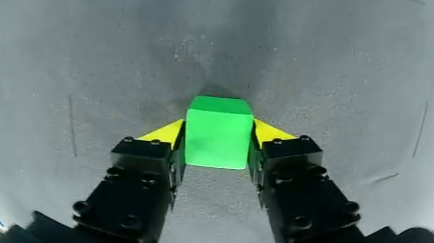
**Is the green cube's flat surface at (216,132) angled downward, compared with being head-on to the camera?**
yes

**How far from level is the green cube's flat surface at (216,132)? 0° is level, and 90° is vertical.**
7°

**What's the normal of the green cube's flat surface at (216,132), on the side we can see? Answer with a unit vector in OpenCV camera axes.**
(-0.03, 0.44, -0.90)

